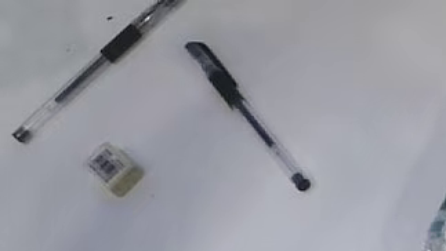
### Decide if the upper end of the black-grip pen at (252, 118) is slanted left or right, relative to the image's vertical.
left

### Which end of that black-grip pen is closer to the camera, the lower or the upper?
lower

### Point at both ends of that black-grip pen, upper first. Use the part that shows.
(191, 41) and (307, 189)

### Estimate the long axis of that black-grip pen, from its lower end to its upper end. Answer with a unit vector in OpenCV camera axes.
[-0.44, -0.60, 0.67]

